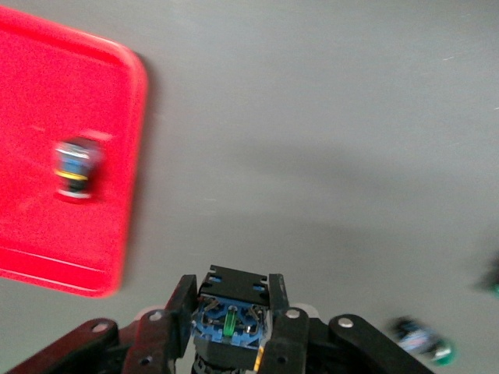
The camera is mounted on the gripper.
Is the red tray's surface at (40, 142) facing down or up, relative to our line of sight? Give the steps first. Normal (right, down, forward): [-0.05, 0.36, -0.93]
Result: Down
